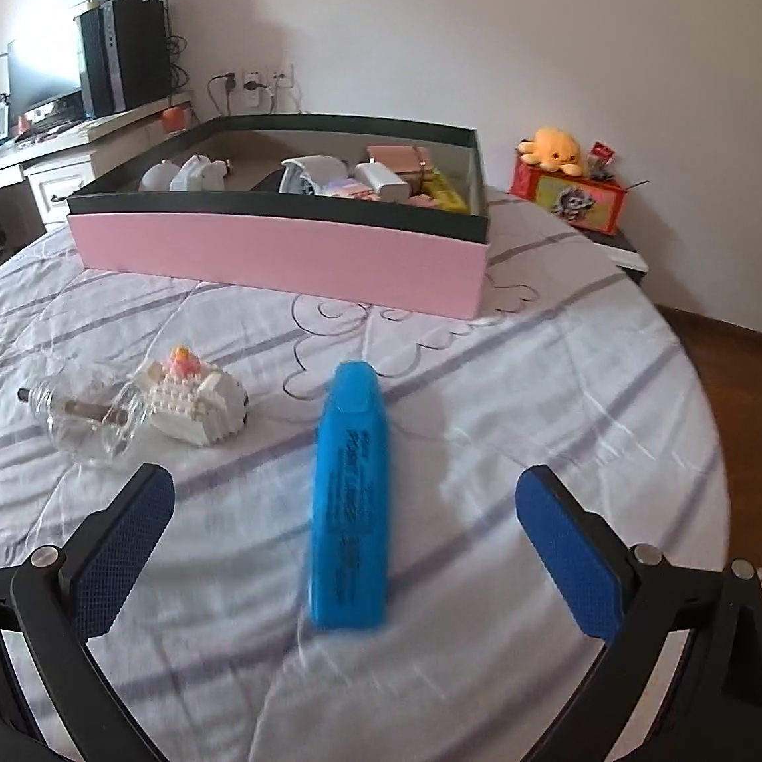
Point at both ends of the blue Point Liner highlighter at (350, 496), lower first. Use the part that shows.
(344, 630) and (356, 361)

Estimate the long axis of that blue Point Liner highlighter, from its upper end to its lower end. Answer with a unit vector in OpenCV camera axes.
[0.01, 0.76, -0.65]

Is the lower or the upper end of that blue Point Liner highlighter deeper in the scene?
The upper end

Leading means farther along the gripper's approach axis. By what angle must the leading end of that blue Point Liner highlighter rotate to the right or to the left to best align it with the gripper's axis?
Turn it to the left by 3°

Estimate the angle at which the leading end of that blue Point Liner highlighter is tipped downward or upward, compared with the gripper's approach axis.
Upward by 31°

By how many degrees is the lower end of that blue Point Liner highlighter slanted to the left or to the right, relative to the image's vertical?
To the left by 3°

